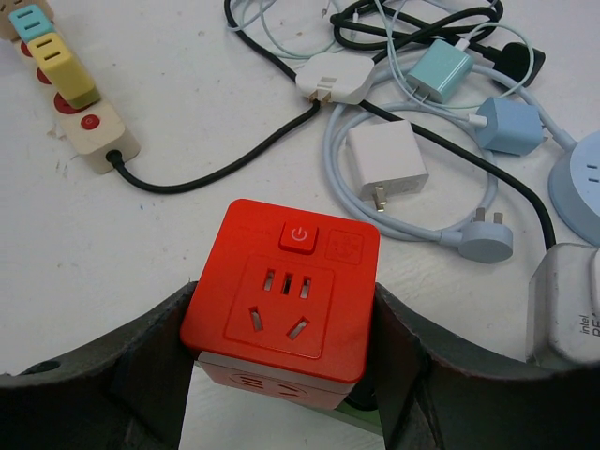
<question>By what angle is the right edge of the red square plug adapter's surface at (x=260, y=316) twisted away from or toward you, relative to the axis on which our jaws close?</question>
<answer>0 degrees</answer>
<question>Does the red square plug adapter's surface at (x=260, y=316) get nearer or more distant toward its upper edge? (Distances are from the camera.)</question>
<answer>More distant</answer>
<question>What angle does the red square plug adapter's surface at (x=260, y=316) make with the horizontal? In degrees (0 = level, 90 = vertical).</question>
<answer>3 degrees</answer>
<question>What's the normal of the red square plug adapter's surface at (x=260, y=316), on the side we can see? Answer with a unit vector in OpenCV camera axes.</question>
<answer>(0.00, -0.44, -0.90)</answer>
